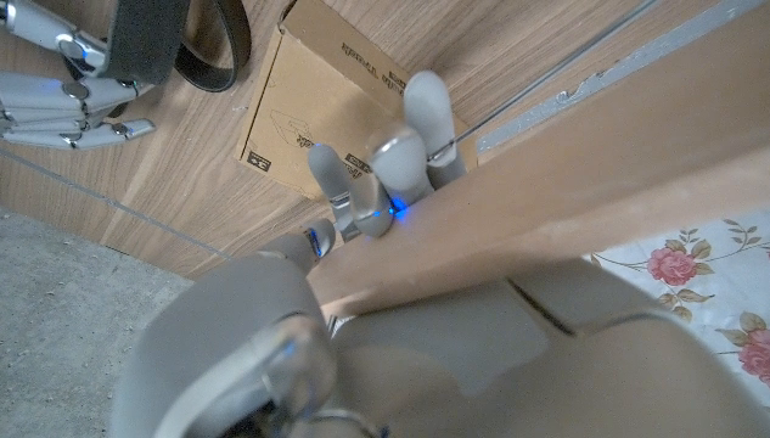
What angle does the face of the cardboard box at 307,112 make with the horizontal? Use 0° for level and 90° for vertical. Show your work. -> Normal (right, down, forward): (-0.10, 0.79, -0.60)
Up: (-0.09, 0.80, -0.60)
Result: 1 degree
